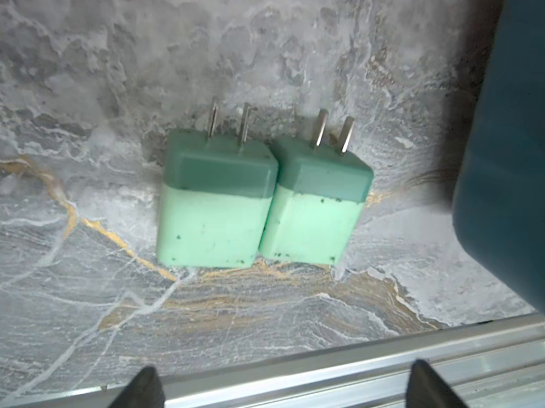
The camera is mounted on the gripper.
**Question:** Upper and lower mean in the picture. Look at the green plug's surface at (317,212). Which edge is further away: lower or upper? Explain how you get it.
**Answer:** Normal (right, down, forward): x=0.26, y=0.47, z=-0.85
Result: lower

